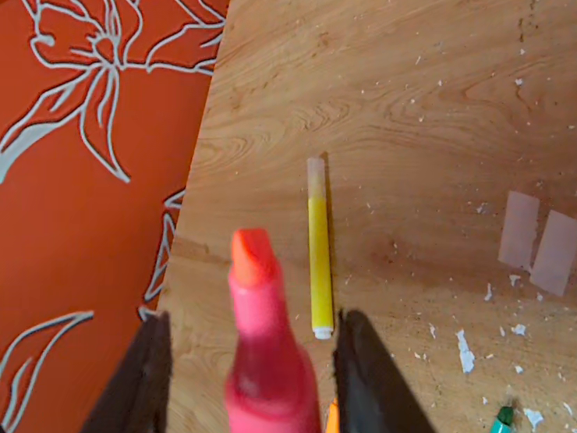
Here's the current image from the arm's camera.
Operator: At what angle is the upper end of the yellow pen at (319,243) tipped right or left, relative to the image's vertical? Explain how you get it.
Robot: Ends: upper (316,157); lower (322,339)
Result: Left by 2°
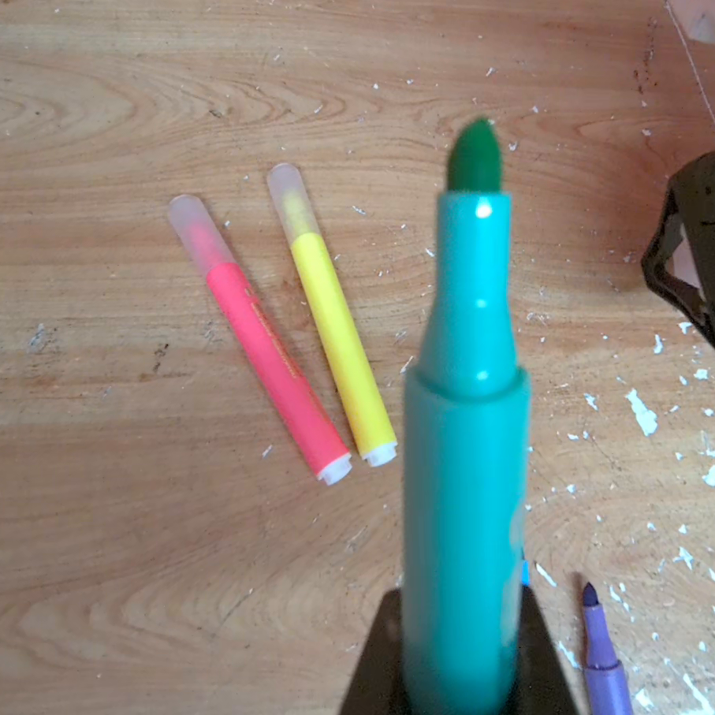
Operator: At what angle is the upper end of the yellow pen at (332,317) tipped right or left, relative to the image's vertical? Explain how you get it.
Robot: Ends: upper (278,164); lower (385,463)
Result: Left by 20°
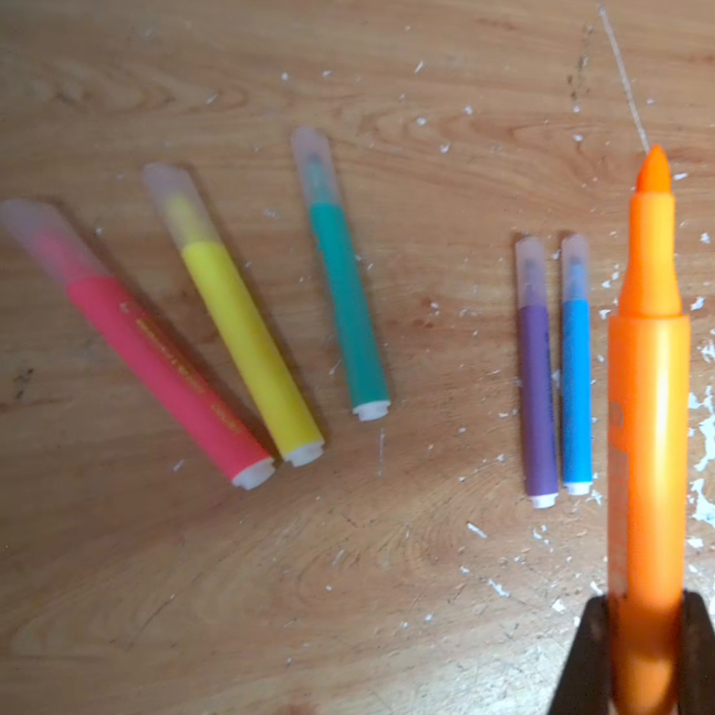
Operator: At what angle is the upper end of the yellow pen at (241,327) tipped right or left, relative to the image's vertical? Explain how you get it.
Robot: Ends: upper (158,162); lower (309,462)
Result: Left by 27°
